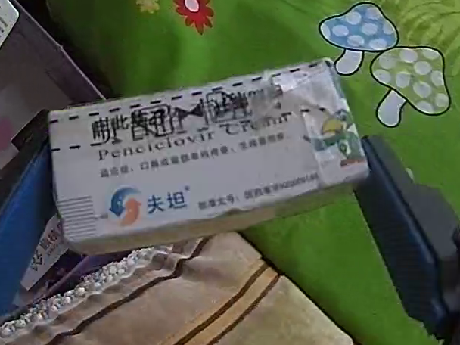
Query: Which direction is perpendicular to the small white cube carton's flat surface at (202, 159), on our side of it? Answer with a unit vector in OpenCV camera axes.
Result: (0.07, -0.23, -0.97)
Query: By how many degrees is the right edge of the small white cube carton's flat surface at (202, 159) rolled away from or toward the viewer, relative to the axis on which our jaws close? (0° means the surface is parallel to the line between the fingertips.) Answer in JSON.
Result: {"direction": "away", "degrees": 1}
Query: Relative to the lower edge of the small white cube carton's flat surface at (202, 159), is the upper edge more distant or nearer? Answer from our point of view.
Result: More distant
